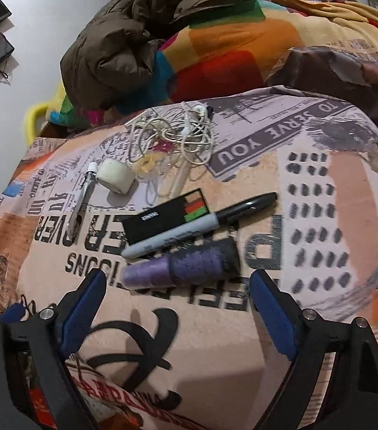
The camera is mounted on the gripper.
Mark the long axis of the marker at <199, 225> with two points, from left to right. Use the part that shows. <121, 254> and <277, 195>
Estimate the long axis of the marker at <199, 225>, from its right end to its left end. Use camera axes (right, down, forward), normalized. x=-0.91, y=0.36, z=0.18
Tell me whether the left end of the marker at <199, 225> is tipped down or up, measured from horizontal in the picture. Down.
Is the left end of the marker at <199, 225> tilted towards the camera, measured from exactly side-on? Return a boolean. False
